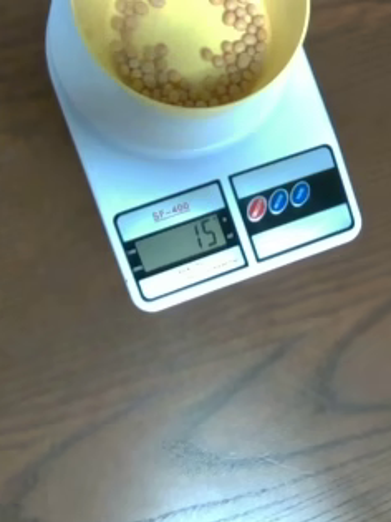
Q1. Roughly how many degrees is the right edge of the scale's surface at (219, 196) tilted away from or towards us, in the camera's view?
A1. 7° away from us.

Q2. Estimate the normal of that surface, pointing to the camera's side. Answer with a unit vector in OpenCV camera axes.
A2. (0.08, -0.01, -1.00)

